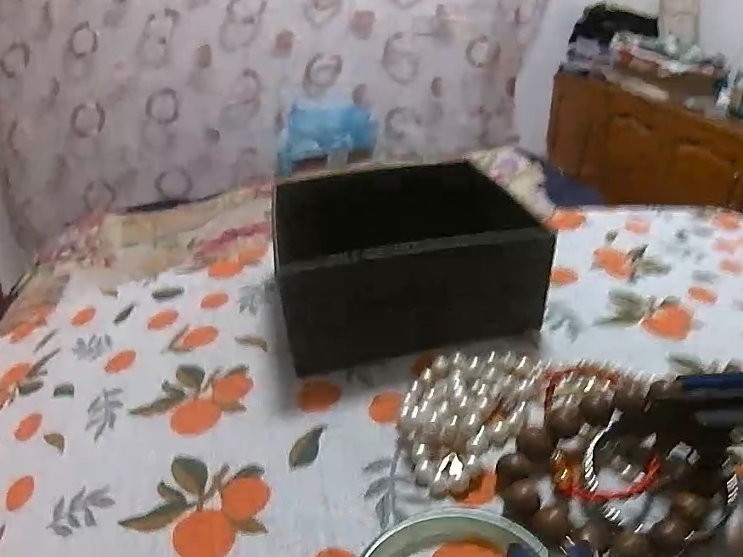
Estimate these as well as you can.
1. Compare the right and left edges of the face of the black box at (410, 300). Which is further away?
Right.
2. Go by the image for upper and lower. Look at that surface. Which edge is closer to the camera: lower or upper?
Upper.
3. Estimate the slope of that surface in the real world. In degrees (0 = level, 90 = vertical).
90°.
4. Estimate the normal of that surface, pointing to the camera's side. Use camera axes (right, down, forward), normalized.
x=0.19, y=0.46, z=-0.86
